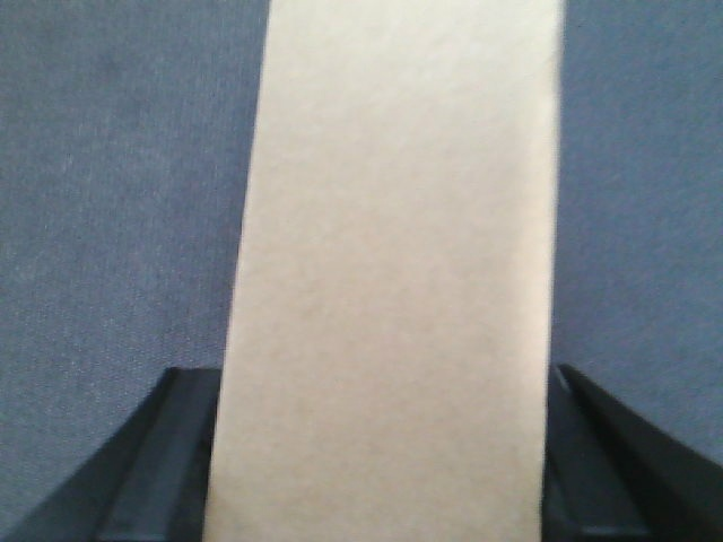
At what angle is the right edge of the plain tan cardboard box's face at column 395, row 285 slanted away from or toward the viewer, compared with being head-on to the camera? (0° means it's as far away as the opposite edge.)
2° toward
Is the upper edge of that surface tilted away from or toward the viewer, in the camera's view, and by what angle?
7° away
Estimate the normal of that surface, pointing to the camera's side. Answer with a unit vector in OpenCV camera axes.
[-0.09, -0.14, -0.99]
